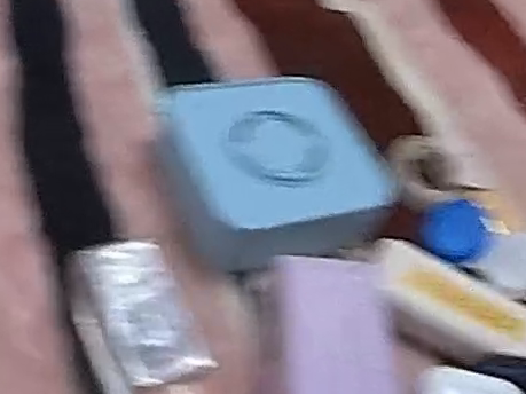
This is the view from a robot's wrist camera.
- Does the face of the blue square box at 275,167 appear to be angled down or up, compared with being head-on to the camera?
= Up
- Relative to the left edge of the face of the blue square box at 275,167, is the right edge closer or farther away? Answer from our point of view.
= Farther away
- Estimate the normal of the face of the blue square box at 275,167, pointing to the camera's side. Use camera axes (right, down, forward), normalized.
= [0.29, -0.63, -0.73]
